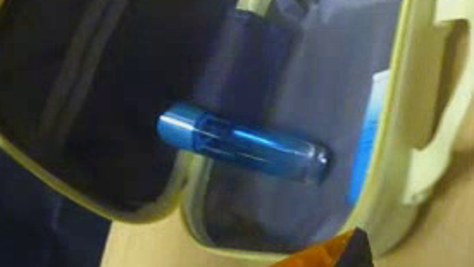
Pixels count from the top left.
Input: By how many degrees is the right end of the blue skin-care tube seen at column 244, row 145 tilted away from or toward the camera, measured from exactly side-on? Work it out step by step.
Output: Ends: right column 331, row 168; left column 158, row 118
Axis, left to right (right, down, forward): [0.95, 0.29, -0.15]
Result: 8° toward
